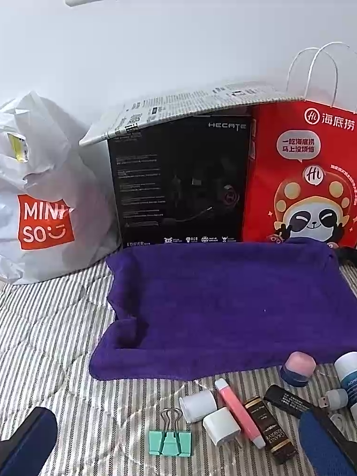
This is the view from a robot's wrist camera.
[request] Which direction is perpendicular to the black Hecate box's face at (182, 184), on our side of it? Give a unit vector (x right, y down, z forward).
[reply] (0.04, 0.51, -0.86)
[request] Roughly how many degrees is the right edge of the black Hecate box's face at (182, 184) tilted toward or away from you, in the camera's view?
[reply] 3 degrees away
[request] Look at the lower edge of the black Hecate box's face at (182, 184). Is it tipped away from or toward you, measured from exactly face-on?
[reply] away
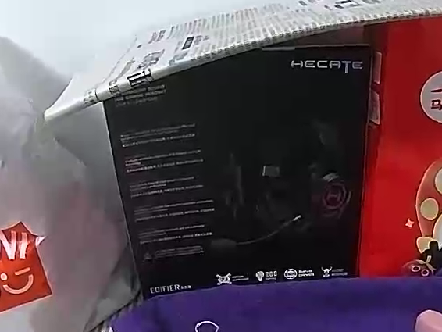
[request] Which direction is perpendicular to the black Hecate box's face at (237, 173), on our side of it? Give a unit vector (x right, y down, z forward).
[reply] (0.00, 0.34, -0.94)
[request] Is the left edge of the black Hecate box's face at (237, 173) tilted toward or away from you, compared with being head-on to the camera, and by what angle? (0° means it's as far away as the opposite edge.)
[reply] 2 degrees toward
